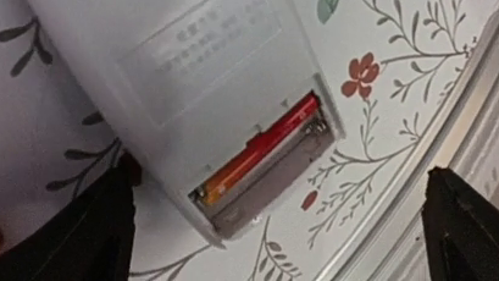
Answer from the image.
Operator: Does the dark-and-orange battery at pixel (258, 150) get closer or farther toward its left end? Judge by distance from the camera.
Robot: Closer
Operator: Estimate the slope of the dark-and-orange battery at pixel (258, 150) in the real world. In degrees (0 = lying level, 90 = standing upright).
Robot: 1°
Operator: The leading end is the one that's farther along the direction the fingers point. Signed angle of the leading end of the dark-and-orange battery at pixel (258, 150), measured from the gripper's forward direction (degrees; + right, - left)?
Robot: 47
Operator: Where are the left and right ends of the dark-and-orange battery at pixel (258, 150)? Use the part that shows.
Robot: (198, 200) and (317, 98)
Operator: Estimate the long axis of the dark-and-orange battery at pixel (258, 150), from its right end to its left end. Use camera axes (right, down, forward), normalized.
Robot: (-0.74, 0.63, -0.23)
